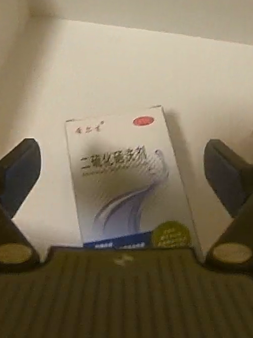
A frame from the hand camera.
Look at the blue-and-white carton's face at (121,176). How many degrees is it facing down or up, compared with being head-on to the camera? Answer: Up by 19 deg.
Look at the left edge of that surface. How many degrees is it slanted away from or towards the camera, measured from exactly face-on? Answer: 0 deg.
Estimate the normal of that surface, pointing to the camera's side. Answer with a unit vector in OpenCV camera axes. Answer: x=0.02, y=-0.34, z=-0.94
